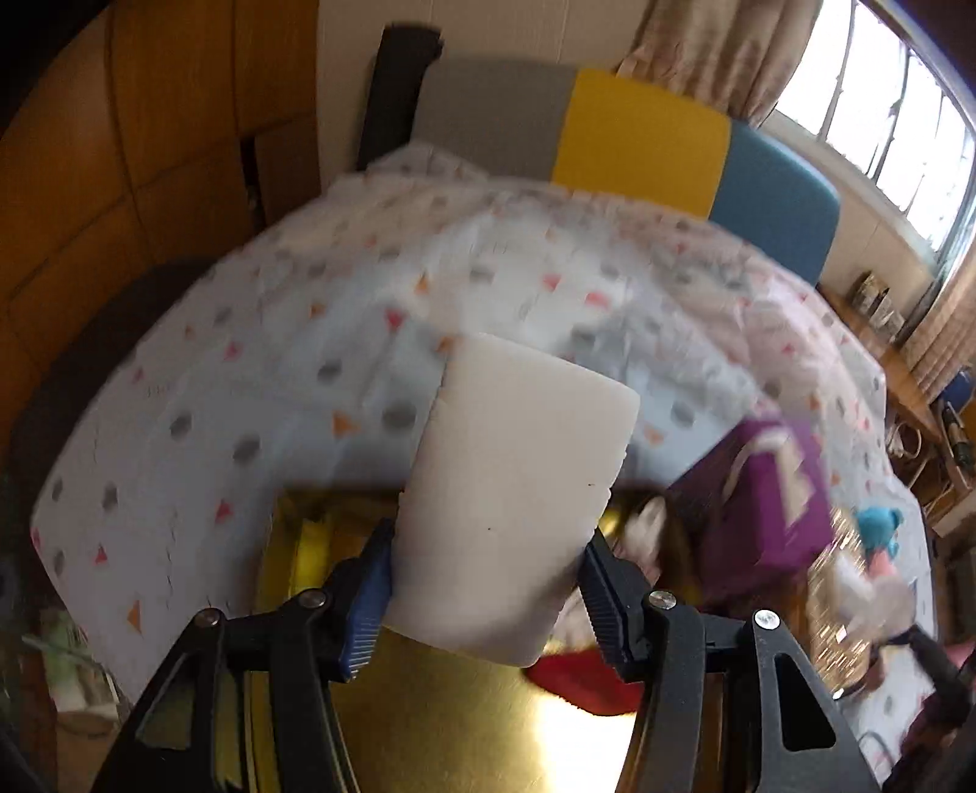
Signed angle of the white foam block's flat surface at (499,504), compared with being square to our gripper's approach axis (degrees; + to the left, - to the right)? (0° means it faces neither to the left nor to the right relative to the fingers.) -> 4
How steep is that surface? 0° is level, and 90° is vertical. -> 34 degrees
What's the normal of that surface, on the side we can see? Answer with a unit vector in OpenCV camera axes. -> (-0.04, -0.13, -0.99)
